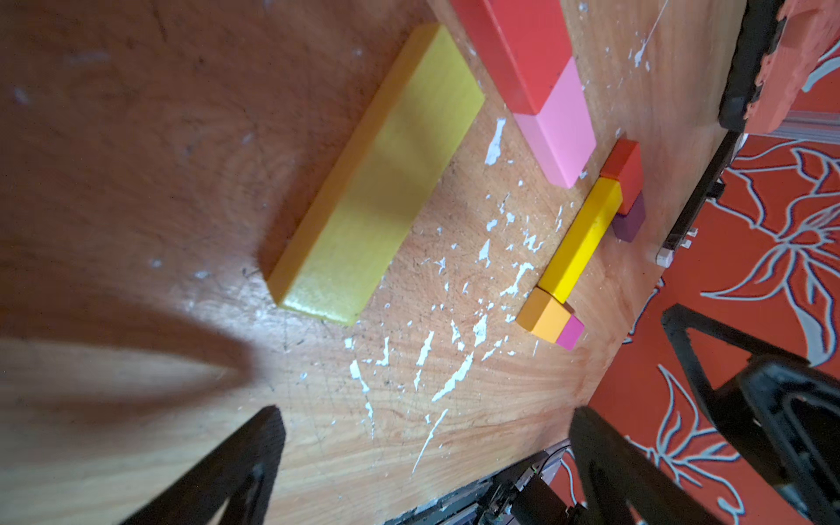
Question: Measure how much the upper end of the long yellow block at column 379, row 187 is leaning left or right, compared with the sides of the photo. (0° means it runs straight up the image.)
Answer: 29 deg right

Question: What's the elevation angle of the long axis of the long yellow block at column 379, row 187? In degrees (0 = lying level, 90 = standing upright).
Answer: 0 deg

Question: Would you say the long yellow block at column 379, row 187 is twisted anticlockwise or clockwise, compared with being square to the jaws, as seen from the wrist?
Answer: Clockwise

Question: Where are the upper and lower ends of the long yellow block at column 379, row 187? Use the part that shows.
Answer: column 461, row 41 and column 305, row 319

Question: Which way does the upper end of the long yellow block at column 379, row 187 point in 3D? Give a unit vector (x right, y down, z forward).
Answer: x=0.52, y=-0.85, z=-0.05

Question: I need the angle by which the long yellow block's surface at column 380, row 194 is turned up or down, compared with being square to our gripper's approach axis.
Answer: 1 deg down

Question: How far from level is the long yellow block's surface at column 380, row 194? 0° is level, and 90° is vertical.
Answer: 2 deg

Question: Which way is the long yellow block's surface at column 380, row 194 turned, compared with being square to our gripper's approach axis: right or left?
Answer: Right

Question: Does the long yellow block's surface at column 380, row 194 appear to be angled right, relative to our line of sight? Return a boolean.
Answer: True

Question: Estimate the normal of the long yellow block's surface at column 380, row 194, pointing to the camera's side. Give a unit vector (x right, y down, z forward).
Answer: x=0.59, y=0.39, z=-0.71

